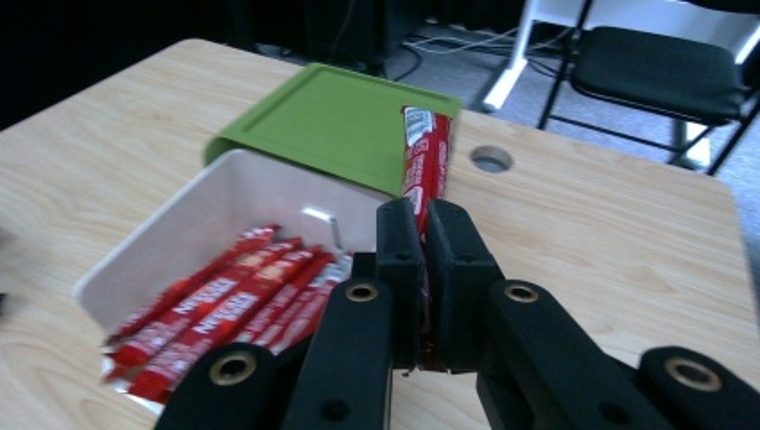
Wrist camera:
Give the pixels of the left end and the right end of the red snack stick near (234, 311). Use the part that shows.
(131, 394) and (317, 244)
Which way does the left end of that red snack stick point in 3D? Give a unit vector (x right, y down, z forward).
(-0.49, 0.43, -0.76)
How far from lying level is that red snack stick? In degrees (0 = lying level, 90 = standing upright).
15 degrees
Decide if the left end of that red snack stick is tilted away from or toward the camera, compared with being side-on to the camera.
Toward the camera
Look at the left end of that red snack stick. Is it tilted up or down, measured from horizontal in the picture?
Down
